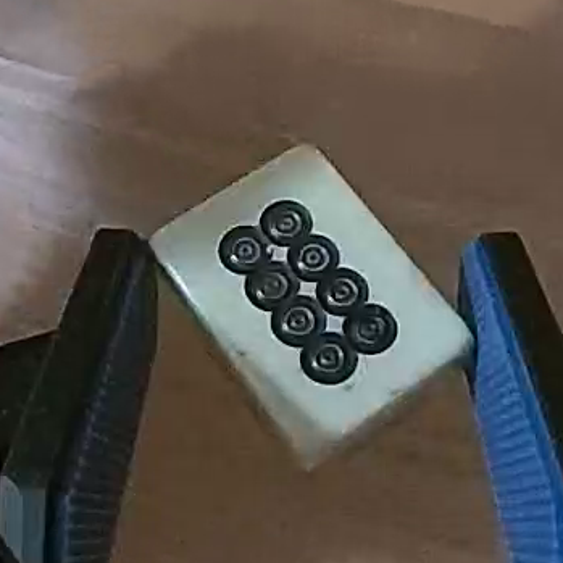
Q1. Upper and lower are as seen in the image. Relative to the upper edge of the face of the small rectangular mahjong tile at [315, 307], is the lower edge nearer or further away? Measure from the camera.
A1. nearer

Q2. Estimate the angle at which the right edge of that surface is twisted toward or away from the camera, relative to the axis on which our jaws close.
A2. toward by 6 deg

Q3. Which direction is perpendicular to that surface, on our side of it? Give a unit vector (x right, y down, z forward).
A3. (-0.11, -0.33, -0.94)

